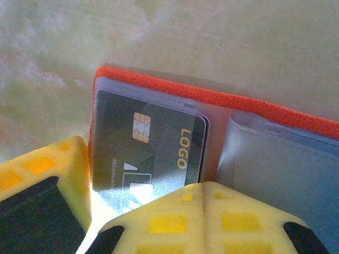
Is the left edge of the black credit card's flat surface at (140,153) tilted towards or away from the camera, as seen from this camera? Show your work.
Normal (right, down, forward): (-0.53, 0.23, -0.81)
Result: away
